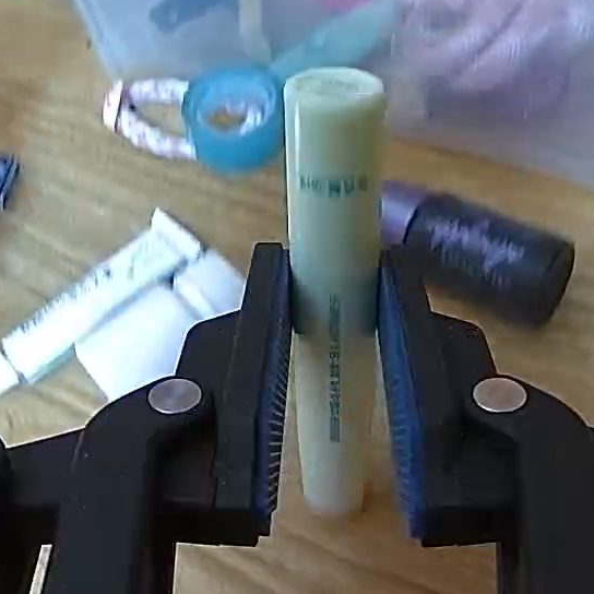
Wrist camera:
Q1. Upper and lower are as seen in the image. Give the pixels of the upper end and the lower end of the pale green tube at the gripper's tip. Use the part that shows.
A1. (343,68) and (330,514)

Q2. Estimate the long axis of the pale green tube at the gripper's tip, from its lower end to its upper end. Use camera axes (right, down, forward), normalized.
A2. (-0.01, -0.76, -0.65)

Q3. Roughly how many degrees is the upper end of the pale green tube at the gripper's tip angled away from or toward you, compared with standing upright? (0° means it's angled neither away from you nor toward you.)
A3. Away from me by 12 deg.

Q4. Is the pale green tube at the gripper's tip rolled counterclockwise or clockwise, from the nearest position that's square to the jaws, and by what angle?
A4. 0 deg.

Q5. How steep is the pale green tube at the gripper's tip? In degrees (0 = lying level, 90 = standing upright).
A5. 72 deg.

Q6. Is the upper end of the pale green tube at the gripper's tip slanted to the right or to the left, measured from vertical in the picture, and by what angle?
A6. To the right by 2 deg.

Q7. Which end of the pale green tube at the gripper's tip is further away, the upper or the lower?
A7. The lower end.

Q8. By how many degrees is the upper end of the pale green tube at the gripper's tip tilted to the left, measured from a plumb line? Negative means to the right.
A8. -14

